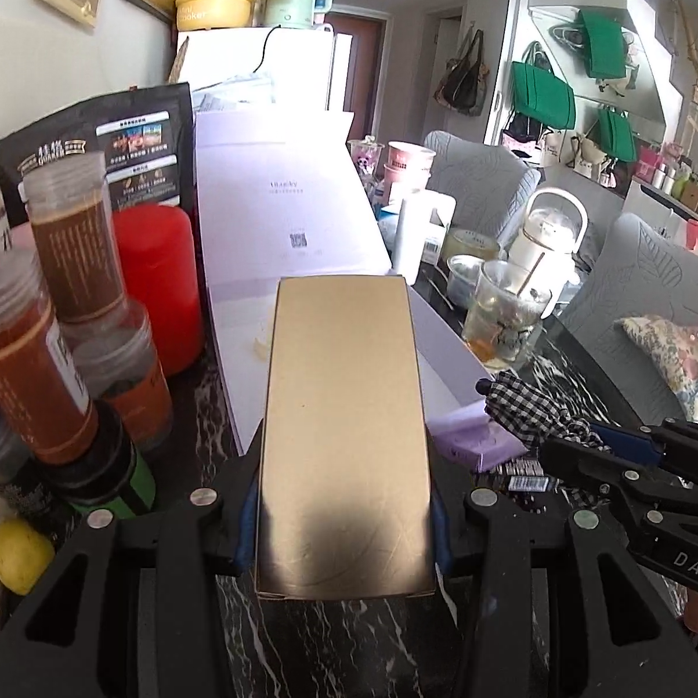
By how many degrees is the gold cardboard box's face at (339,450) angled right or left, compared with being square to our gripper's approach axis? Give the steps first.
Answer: Normal (right, down, forward): [0.01, -0.47, -0.88]
Fingers: [-0.04, -0.30, 0.95]
Result: Left by 2 degrees.
